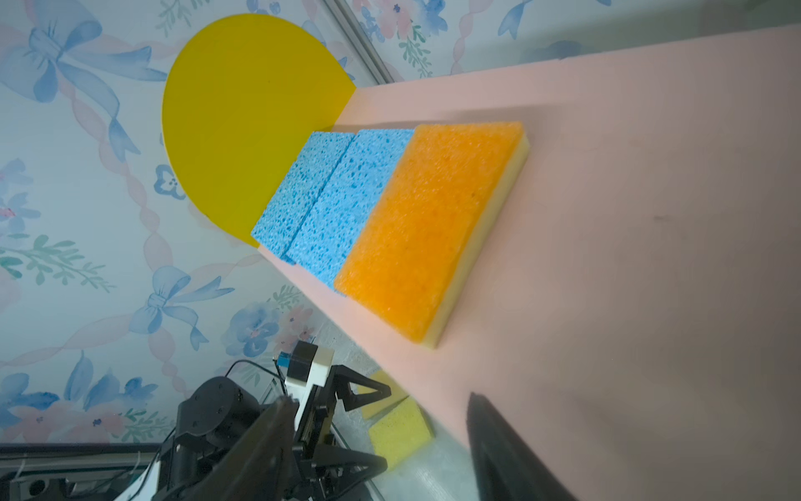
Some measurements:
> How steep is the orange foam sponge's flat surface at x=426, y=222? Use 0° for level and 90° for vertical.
1°
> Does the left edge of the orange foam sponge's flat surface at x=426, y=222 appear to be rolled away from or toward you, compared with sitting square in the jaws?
away from me
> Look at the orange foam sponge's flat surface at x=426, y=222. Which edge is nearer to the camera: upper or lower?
the lower edge
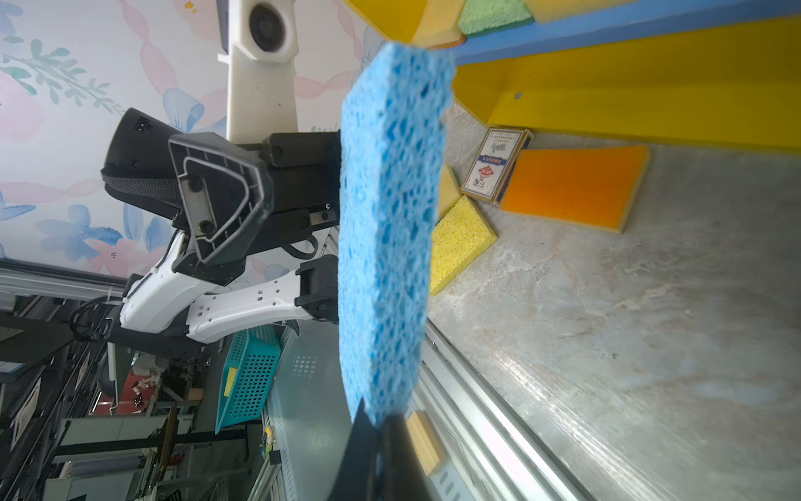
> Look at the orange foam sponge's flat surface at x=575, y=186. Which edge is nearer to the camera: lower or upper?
the lower edge
